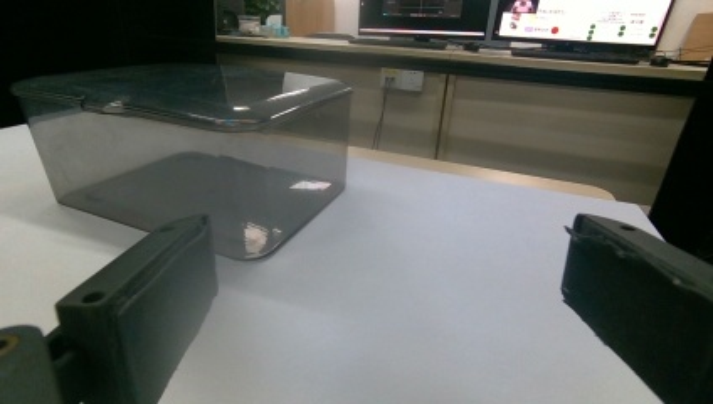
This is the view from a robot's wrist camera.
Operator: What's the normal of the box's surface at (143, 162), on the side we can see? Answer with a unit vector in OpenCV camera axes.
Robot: [-0.37, 0.43, -0.83]
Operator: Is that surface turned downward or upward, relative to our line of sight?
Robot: Down.
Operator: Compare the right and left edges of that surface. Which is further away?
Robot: Left.
